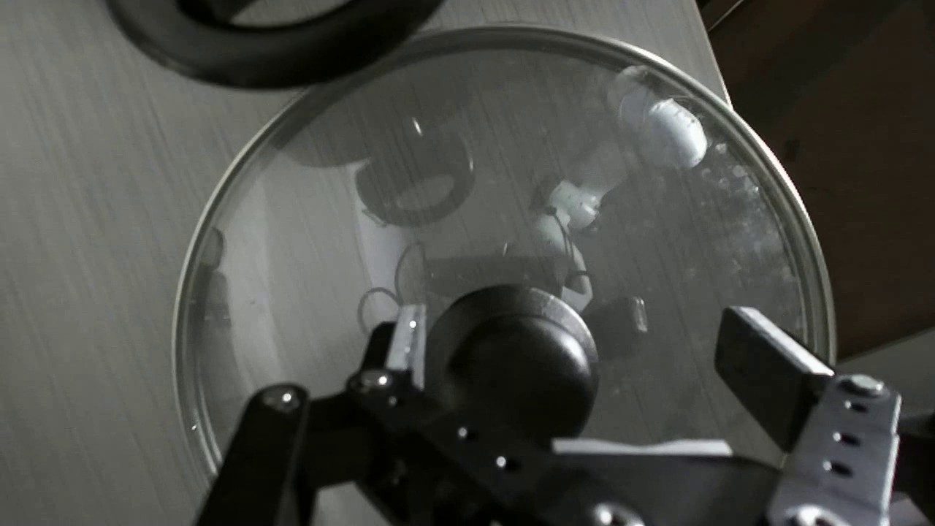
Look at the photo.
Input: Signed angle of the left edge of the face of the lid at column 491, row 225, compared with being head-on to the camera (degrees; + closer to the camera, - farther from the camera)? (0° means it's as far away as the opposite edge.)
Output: 2
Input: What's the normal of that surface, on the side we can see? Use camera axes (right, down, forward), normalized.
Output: x=-0.01, y=0.04, z=-1.00
